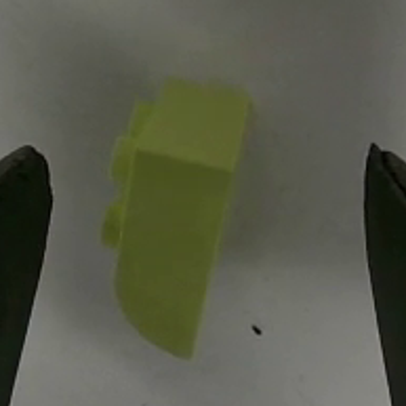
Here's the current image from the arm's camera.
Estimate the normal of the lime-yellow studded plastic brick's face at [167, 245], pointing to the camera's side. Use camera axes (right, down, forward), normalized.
[-0.14, 0.52, -0.84]
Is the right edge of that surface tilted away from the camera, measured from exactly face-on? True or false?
false
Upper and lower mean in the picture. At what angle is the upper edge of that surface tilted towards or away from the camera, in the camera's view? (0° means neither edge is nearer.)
towards the camera by 35°
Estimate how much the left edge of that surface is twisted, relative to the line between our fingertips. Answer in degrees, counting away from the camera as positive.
5
